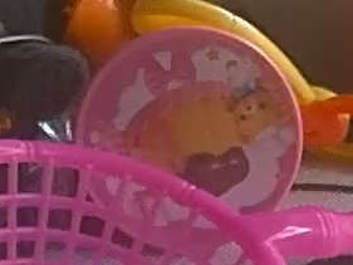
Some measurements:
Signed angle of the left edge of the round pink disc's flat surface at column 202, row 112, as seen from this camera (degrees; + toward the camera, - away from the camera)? 7
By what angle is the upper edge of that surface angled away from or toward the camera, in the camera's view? Toward by 8°.
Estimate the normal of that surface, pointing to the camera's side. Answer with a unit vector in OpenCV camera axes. [0.09, 0.16, -0.98]
